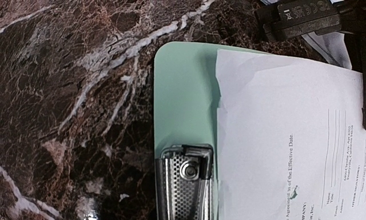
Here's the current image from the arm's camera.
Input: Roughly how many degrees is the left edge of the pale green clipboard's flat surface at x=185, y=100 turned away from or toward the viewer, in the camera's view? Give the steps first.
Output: Normal (right, down, forward): (0.10, -0.23, -0.97)
Result: Toward by 7 deg.
